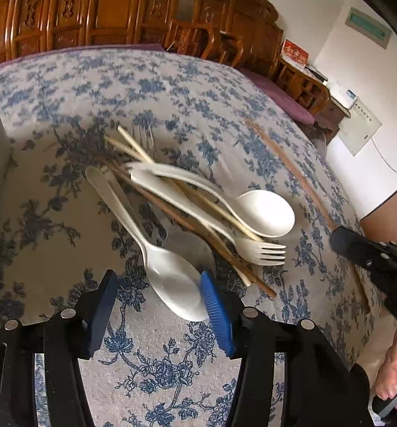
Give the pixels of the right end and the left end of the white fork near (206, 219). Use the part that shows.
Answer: (279, 270) and (131, 171)
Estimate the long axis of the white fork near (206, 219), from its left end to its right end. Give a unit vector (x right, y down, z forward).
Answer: (0.82, 0.54, 0.19)
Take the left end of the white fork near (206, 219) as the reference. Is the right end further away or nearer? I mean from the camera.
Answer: Further away
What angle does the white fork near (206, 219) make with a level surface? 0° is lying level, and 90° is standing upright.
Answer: 8°
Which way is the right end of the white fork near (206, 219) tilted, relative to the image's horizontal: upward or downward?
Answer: Down
